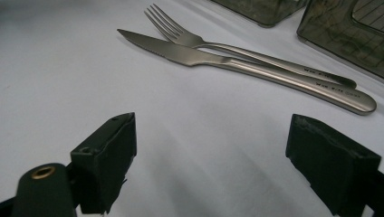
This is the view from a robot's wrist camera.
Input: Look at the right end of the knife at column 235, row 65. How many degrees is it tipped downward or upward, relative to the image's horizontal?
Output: down by 14 deg
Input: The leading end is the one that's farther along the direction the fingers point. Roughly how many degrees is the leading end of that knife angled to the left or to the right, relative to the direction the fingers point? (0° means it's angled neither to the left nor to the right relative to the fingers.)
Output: left by 66 deg
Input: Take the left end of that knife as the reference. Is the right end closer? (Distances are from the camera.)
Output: yes
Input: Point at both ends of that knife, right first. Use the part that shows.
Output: column 378, row 102 and column 117, row 36
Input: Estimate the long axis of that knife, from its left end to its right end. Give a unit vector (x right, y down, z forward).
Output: (0.90, 0.31, -0.31)
